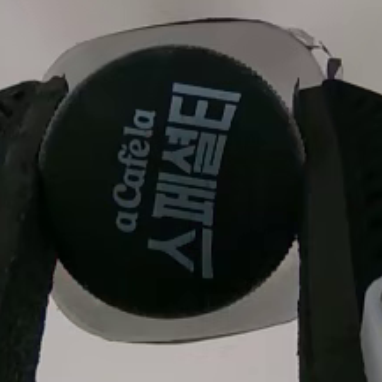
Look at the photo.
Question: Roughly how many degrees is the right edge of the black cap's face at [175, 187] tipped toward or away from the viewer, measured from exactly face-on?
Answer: 7 degrees toward

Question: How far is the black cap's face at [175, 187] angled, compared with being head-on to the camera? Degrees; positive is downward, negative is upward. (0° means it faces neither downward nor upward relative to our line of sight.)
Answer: 11

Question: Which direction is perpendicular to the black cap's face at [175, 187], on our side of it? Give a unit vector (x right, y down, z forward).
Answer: [-0.09, 0.19, -0.98]

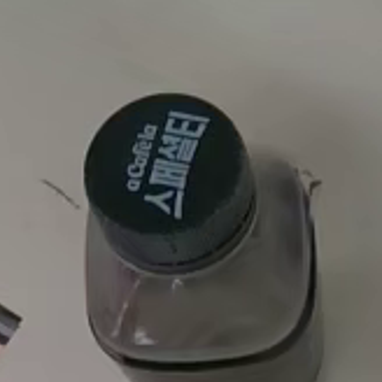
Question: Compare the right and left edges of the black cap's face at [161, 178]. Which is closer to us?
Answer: right

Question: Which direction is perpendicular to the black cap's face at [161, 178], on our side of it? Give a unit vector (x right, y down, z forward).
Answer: [-0.14, -0.48, -0.87]

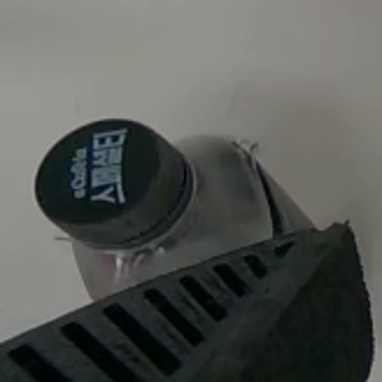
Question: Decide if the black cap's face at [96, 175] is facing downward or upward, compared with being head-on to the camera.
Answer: up

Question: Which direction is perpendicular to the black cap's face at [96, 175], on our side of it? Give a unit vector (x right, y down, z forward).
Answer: [-0.40, -0.41, -0.82]

